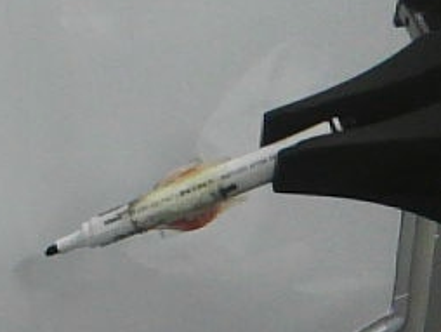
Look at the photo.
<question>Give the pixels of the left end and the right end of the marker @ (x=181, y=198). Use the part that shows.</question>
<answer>(x=46, y=255) and (x=334, y=133)</answer>
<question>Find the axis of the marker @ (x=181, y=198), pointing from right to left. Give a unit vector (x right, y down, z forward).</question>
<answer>[-0.91, 0.39, 0.14]</answer>
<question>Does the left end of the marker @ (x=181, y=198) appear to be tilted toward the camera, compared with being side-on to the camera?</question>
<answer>Nope</answer>
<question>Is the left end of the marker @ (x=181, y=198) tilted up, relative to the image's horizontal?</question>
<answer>Nope</answer>
